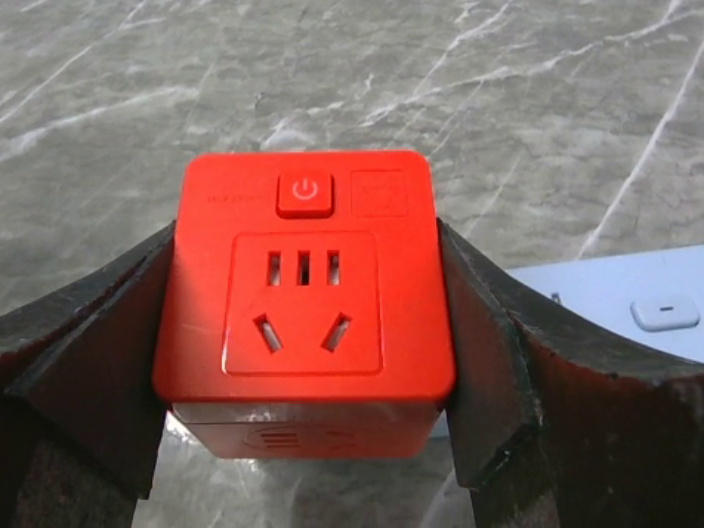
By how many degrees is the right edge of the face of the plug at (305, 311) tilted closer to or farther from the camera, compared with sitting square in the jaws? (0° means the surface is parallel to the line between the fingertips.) 1 deg closer to the camera
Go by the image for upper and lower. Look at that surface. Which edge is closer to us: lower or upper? the lower edge
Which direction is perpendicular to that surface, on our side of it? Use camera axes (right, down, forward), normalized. [0.00, -0.49, -0.87]
